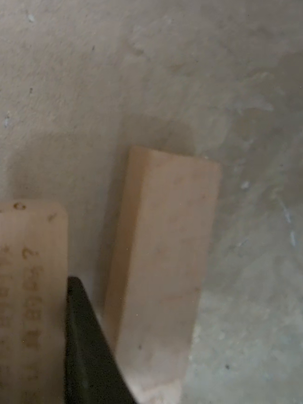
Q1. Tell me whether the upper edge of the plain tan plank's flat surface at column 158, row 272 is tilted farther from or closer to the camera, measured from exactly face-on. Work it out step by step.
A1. Normal (right, down, forward): (0.41, 0.24, -0.88)
Result: Closer to the camera

